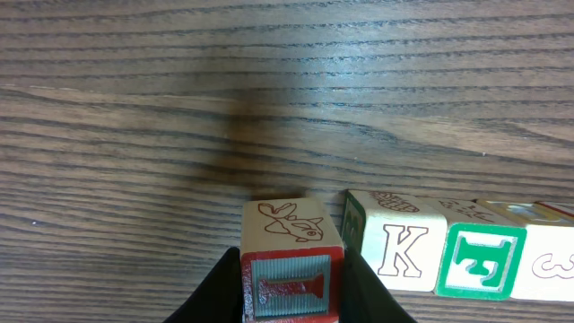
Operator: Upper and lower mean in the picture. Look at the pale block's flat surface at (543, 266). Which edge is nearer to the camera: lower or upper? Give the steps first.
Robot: Normal (right, down, forward): (0.04, 0.18, -0.98)
Result: Upper
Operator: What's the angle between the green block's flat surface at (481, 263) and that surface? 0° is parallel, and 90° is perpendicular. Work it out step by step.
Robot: Normal (right, down, forward): (0.05, 0.17, -0.98)
Other normal: (0.04, 0.18, -0.98)
Result: 1°
